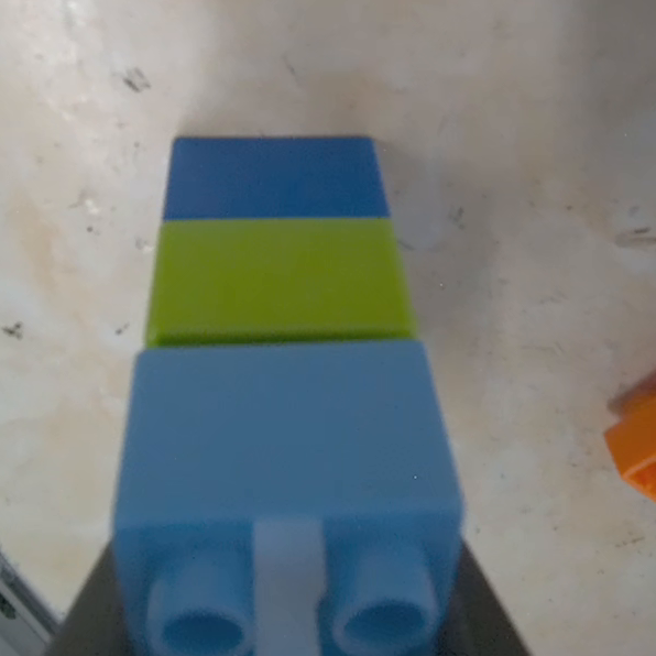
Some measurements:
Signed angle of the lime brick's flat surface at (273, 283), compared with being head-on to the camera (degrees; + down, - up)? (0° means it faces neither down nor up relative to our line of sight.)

-42

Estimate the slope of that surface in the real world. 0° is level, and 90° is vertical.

86°.

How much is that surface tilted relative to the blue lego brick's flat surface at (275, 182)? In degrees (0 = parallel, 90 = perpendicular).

8°.

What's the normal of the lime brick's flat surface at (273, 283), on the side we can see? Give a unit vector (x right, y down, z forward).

(0.04, -0.63, -0.78)

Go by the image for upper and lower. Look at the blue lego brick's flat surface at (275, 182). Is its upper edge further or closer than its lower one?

Further.

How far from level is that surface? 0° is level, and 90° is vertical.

86°.

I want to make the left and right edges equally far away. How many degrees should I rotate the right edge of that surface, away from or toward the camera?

0°.

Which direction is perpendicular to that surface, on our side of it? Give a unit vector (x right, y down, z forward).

(0.04, -0.72, -0.69)

